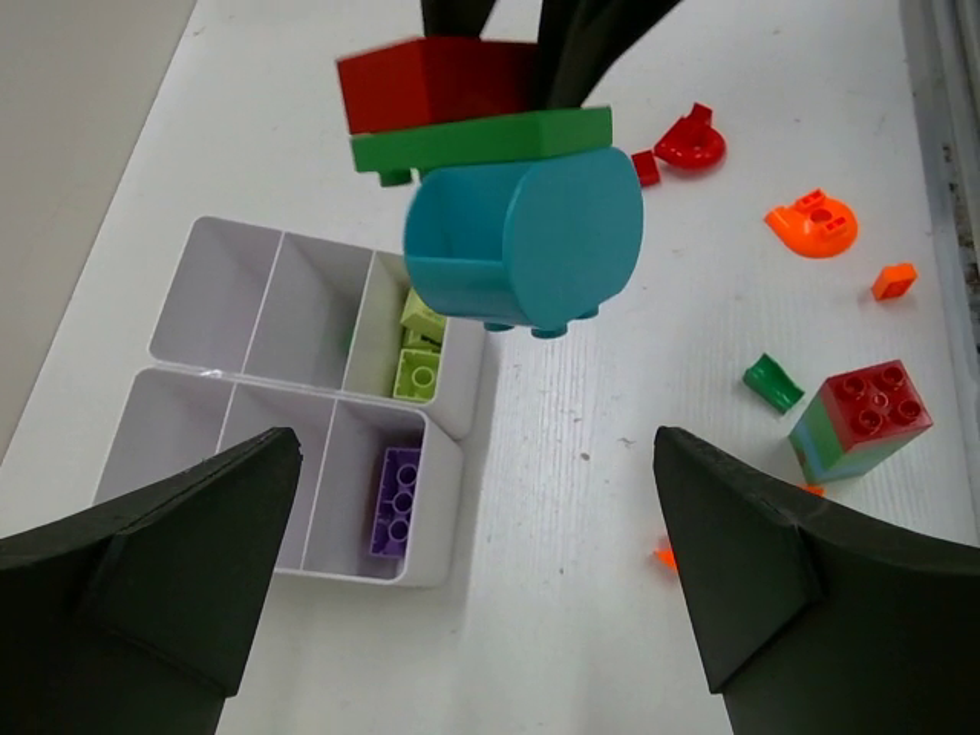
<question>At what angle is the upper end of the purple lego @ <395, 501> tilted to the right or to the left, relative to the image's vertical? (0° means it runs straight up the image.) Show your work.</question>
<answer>Ends: upper <403, 447>; lower <386, 557>
Result: 9° to the right</answer>
